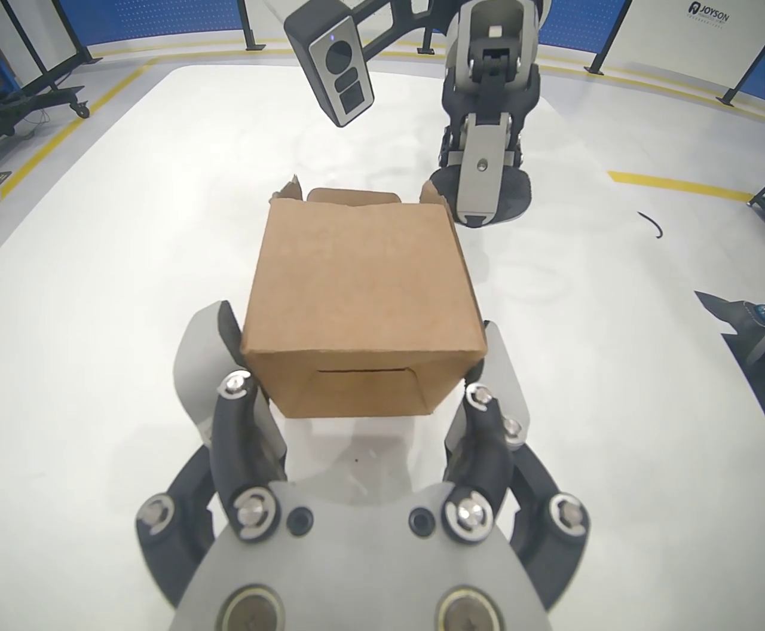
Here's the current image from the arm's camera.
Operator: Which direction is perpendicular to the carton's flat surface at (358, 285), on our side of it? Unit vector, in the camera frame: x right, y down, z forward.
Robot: (0.11, -0.55, -0.83)
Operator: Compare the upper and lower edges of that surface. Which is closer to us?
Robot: Lower
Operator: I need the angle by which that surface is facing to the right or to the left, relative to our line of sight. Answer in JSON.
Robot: {"direction": "right", "degrees": 3}
